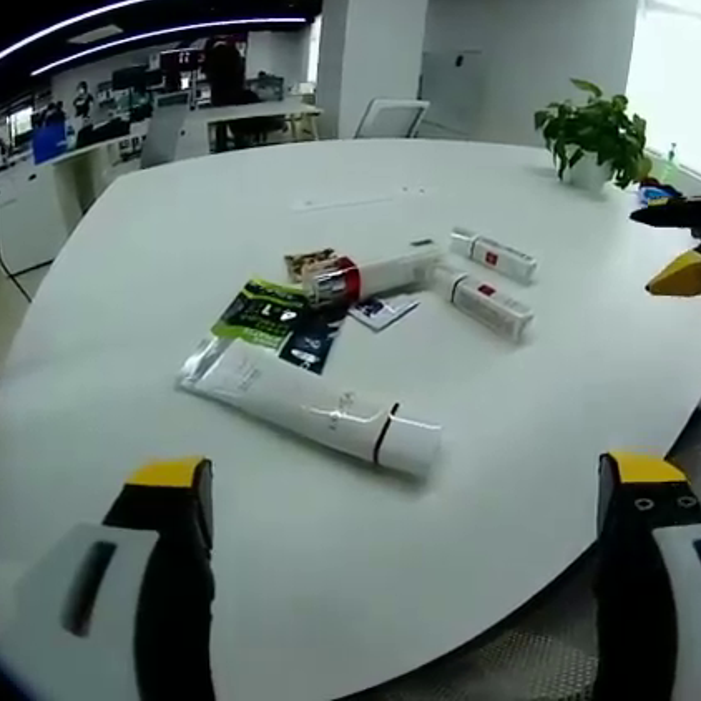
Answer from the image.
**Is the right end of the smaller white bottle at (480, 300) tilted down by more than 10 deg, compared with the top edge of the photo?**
yes

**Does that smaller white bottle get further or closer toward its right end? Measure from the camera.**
closer

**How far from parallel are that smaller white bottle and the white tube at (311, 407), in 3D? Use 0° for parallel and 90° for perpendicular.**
20 deg

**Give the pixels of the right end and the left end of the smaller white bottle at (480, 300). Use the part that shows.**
(527, 327) and (432, 273)

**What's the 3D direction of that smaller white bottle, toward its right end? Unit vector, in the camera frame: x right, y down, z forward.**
x=0.65, y=0.53, z=-0.55

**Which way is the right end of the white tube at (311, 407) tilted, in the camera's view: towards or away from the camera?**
towards the camera

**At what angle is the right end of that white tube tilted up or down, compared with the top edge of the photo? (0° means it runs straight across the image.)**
24 deg down

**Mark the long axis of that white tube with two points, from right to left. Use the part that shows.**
(435, 455) and (192, 347)

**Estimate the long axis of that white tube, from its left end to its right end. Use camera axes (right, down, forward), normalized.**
x=0.86, y=0.28, z=-0.44

